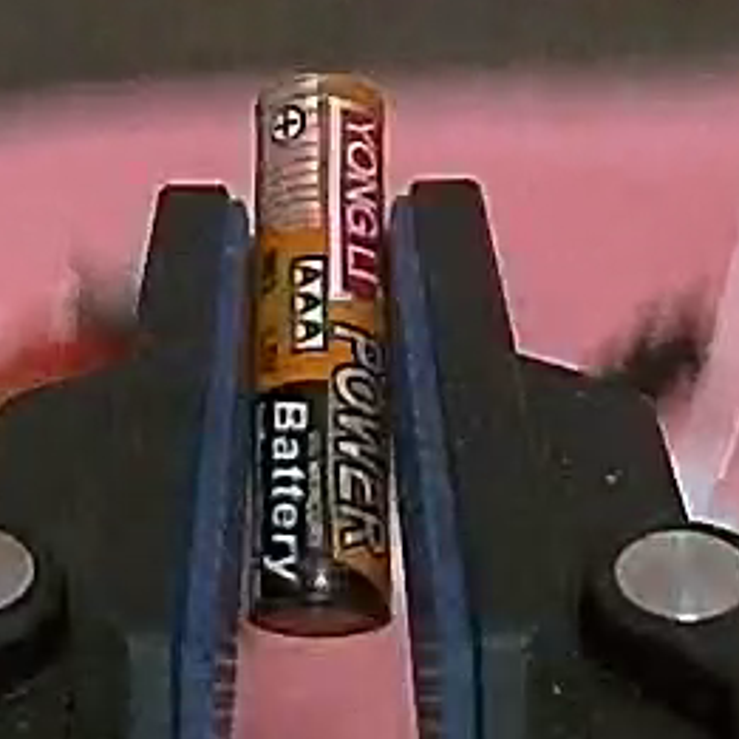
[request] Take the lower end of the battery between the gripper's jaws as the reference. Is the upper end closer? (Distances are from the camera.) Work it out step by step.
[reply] Ends: upper 325,77; lower 314,638
Axis, lower to upper (right, down, forward): x=0.00, y=-0.85, z=0.53
Result: No.
